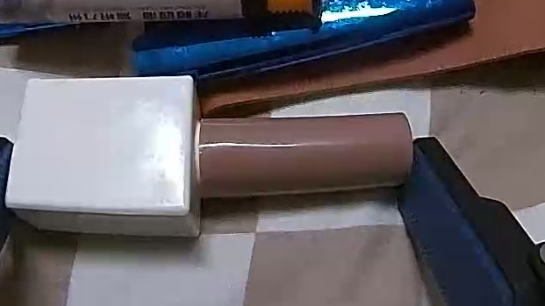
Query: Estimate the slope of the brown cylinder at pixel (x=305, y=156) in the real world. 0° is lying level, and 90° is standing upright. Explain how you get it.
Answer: Ends: left (x=197, y=157); right (x=413, y=151)
Axis, right to left (right, down, forward): [-1.00, 0.01, -0.09]
Up: [-0.01, -0.21, -0.98]
Result: 6 degrees
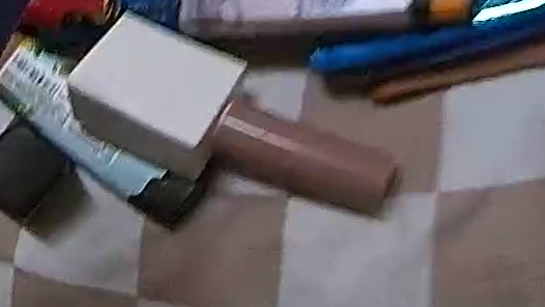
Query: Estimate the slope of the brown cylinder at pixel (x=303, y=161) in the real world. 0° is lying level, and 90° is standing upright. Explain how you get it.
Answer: Ends: left (x=216, y=127); right (x=392, y=189)
Axis, right to left (right, down, forward): [-0.92, -0.37, 0.11]
Up: [-0.14, 0.02, -0.99]
Result: 1 degree
